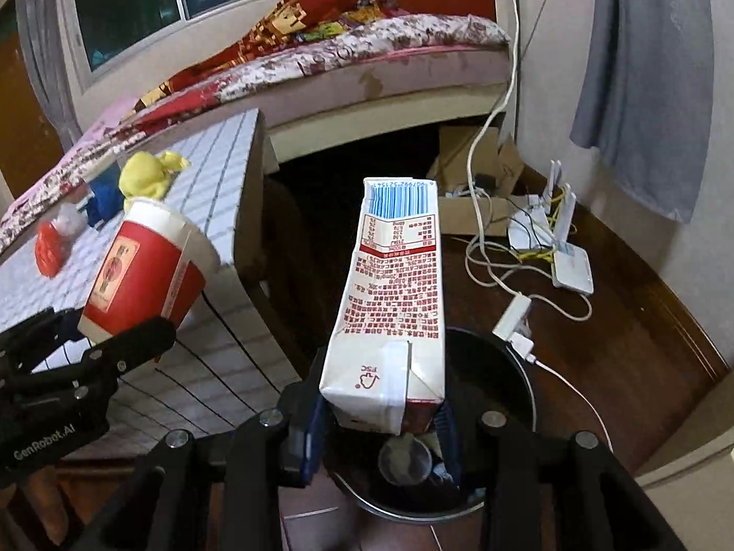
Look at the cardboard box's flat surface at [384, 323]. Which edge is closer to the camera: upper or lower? Lower
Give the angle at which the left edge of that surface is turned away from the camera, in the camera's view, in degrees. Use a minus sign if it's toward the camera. 5
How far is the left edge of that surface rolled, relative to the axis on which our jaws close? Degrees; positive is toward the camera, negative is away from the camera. -5
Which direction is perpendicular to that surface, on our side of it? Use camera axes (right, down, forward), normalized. x=-0.11, y=-0.66, z=-0.74
